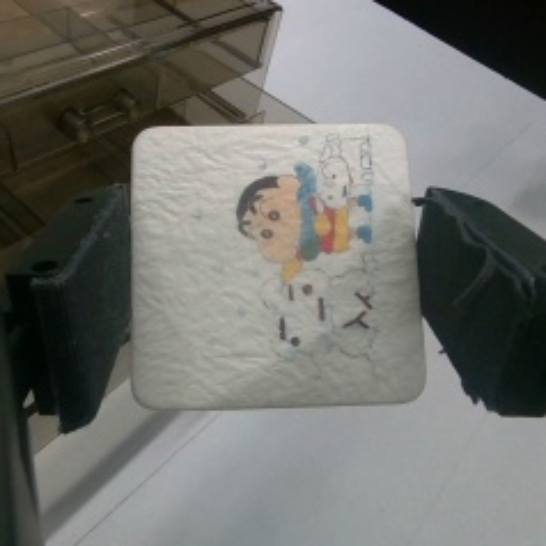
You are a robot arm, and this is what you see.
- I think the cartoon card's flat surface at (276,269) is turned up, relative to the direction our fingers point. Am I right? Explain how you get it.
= Normal (right, down, forward): x=0.09, y=-0.19, z=-0.98
Fingers: x=-0.06, y=-0.30, z=0.95
Result: yes
